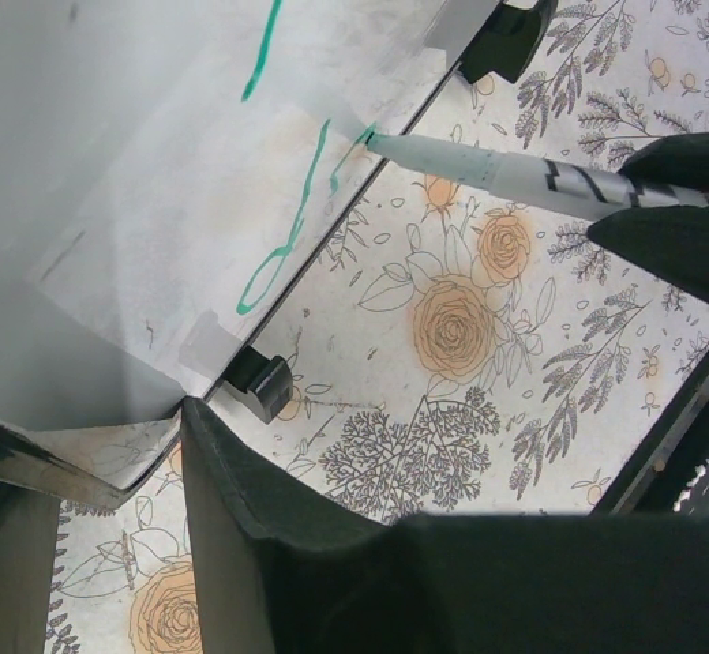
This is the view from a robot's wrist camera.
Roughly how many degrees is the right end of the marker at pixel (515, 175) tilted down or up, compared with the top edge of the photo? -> Down by 12 degrees
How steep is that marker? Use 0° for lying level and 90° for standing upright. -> 48 degrees
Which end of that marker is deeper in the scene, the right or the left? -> Left
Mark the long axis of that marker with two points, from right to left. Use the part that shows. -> (703, 215) and (367, 143)
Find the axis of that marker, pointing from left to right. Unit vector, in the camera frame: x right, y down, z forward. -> [0.88, 0.38, -0.27]
